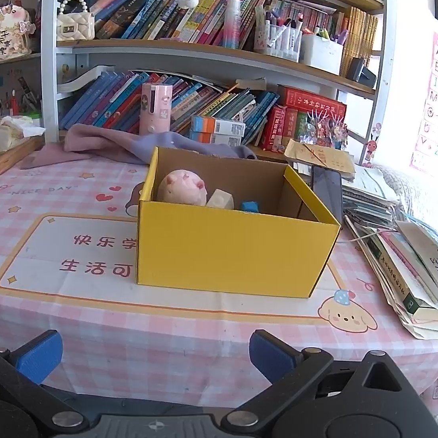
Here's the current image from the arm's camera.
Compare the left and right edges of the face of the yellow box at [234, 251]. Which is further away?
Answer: right
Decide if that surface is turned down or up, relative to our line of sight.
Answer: down
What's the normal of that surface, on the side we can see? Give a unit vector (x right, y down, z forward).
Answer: x=0.11, y=0.50, z=-0.86
